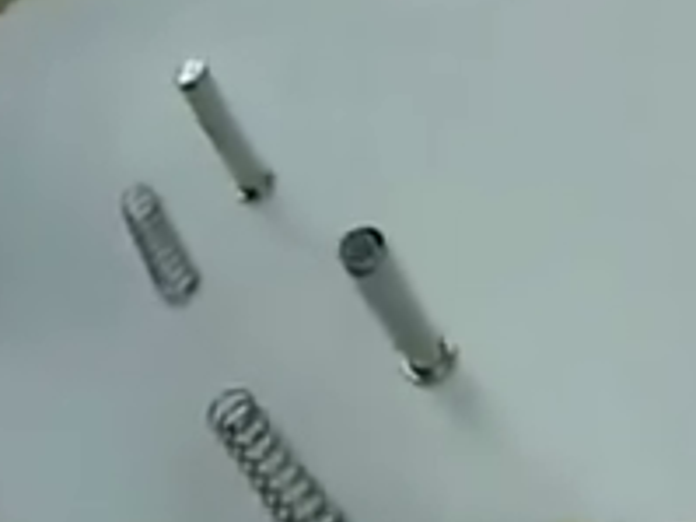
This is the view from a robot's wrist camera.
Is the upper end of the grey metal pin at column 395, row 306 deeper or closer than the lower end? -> Closer.
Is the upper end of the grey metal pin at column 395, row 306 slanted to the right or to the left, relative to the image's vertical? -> Left.
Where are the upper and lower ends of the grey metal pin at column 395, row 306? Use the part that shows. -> column 351, row 230 and column 441, row 380
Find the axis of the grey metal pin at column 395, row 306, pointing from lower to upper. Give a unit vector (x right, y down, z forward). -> (-0.36, -0.57, -0.74)
